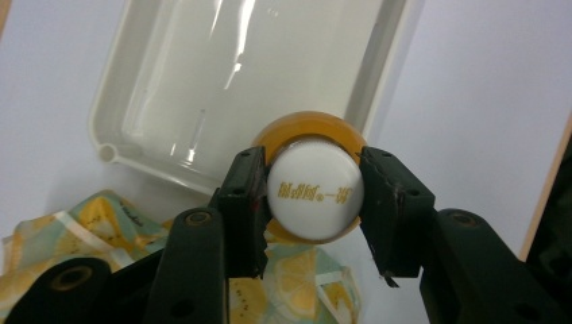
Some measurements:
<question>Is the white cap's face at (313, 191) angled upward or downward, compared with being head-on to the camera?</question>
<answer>down</answer>
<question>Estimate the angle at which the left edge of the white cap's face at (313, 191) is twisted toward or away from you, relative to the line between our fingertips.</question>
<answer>2 degrees away</answer>
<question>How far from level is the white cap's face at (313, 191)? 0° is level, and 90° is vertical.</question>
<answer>3 degrees</answer>
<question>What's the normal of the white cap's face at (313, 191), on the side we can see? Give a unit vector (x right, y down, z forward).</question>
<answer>(-0.04, 0.07, -1.00)</answer>
